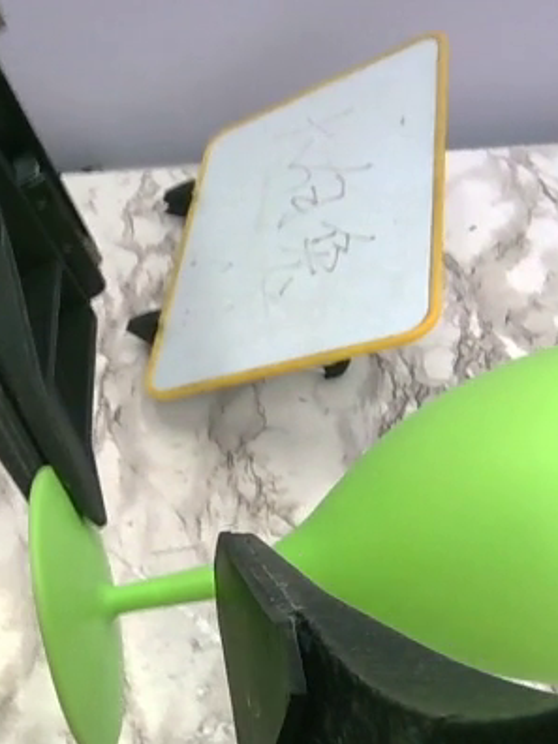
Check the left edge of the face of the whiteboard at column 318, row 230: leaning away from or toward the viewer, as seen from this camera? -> Away.
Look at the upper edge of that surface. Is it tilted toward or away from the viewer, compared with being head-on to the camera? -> Away.
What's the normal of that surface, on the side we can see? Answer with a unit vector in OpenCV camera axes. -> [-0.46, -0.57, -0.68]
